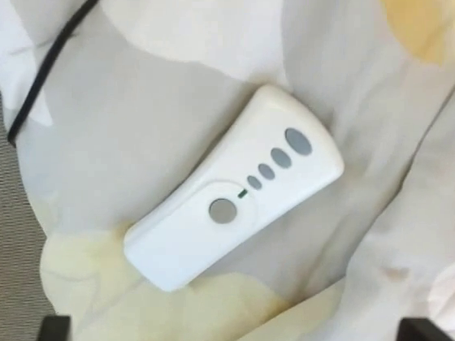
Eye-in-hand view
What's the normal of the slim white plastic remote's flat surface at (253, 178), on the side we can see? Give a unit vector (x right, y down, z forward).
[-0.01, 0.29, -0.96]
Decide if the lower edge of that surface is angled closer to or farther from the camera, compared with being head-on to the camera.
Farther from the camera.
